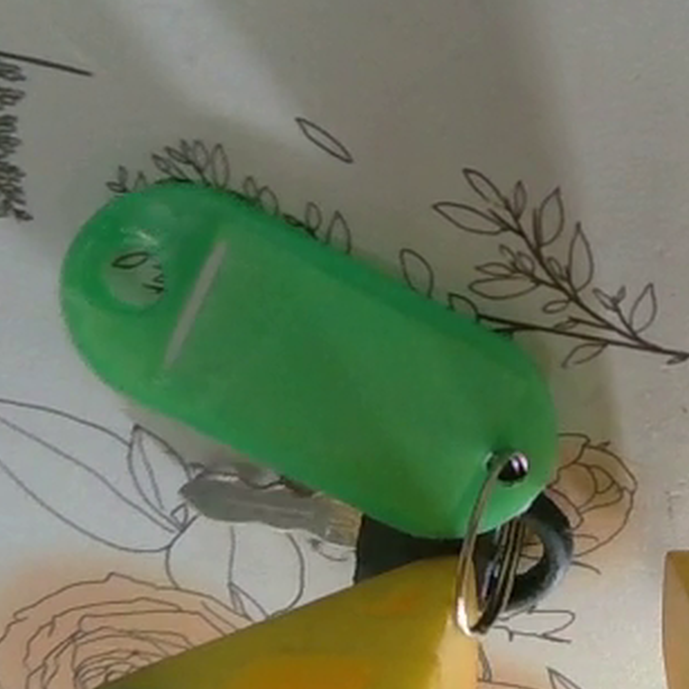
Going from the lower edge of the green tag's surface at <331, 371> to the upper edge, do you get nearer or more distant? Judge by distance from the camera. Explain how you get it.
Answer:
Normal (right, down, forward): x=-0.19, y=0.35, z=-0.92
Result: Nearer
